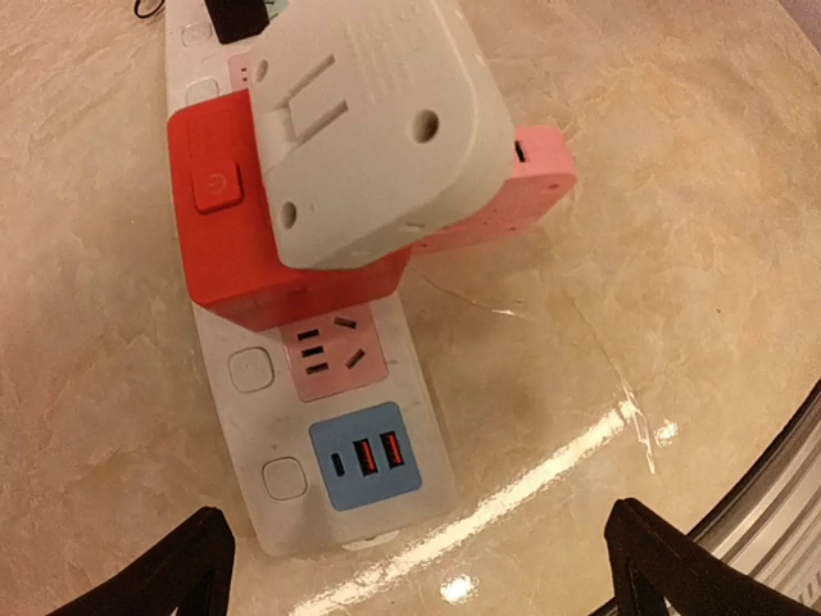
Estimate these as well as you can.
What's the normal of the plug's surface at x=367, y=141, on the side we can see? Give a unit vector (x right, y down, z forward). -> x=-0.59, y=0.07, z=-0.80
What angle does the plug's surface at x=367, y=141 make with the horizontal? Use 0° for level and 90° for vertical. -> 43 degrees.
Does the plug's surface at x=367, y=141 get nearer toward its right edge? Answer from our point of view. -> Yes.
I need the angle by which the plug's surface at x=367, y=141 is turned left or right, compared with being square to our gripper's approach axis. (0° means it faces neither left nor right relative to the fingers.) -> Left by 38 degrees.
